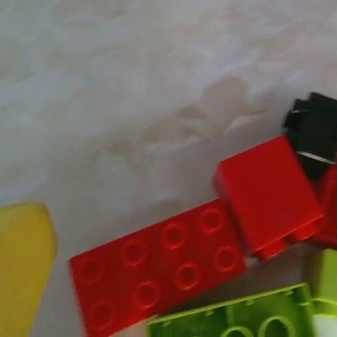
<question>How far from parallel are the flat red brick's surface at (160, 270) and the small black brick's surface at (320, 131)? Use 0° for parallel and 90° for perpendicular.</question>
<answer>1°</answer>
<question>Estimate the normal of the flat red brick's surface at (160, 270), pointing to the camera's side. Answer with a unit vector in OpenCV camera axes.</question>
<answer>(-0.01, -0.28, -0.96)</answer>
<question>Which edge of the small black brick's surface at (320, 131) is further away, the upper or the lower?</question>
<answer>upper</answer>
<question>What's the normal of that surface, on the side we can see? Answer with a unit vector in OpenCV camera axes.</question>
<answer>(0.00, -0.25, -0.97)</answer>
